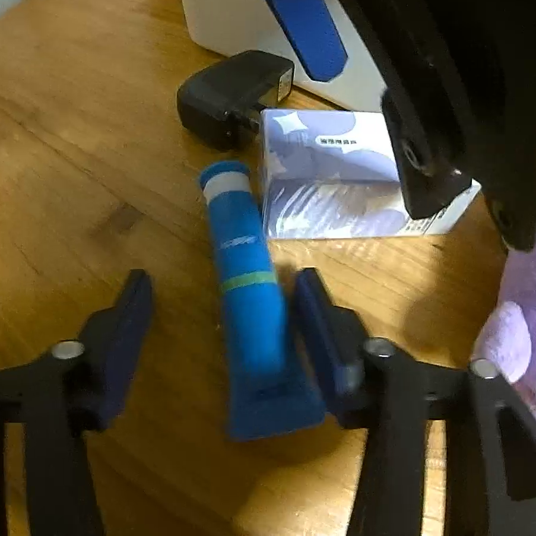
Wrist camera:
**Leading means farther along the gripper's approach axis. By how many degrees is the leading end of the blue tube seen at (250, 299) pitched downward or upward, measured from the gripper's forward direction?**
35 deg upward

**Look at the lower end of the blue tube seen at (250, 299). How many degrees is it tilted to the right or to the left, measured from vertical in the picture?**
13 deg to the right

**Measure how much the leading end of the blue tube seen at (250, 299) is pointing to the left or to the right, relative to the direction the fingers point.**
12 deg to the left

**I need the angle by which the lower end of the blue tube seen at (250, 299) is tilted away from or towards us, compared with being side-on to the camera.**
24 deg towards us

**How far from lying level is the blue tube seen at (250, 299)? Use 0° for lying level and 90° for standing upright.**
2 deg

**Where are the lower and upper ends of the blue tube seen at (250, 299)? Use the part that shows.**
(281, 434) and (220, 161)

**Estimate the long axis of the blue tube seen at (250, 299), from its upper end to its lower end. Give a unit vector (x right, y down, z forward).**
[0.23, 0.88, -0.42]

